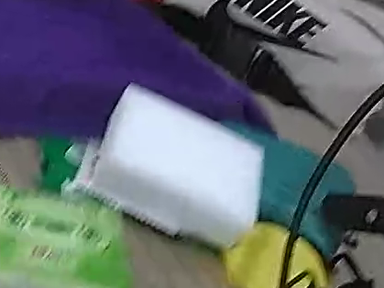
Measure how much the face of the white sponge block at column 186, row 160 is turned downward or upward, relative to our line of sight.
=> 28 deg up.
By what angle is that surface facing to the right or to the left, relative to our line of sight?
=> 28 deg right.
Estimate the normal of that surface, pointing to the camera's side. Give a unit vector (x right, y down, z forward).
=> x=0.43, y=-0.45, z=-0.78
